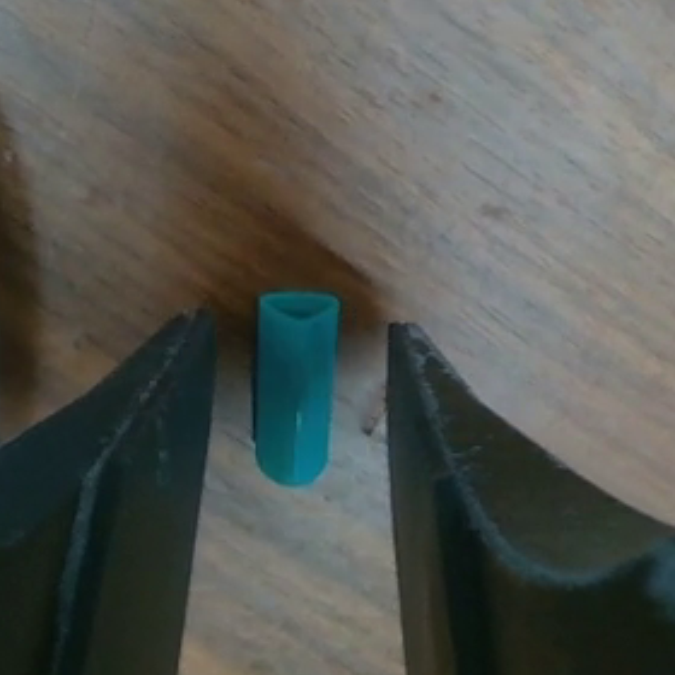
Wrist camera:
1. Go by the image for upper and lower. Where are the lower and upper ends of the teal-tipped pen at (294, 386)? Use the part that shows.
(287, 485) and (302, 292)
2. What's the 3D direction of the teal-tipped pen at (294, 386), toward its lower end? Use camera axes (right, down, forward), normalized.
(-0.08, 0.91, 0.41)
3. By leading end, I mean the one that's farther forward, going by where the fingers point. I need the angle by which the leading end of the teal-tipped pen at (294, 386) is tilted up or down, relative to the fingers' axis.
Up by 58°
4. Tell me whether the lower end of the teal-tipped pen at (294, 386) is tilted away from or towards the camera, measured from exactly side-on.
Away from the camera
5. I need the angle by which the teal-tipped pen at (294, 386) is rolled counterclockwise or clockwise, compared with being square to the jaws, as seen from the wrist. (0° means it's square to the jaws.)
Clockwise by 5°
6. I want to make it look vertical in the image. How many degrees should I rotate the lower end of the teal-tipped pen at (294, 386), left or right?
Turn it right by 4°
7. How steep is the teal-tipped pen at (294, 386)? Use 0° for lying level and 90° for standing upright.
2°
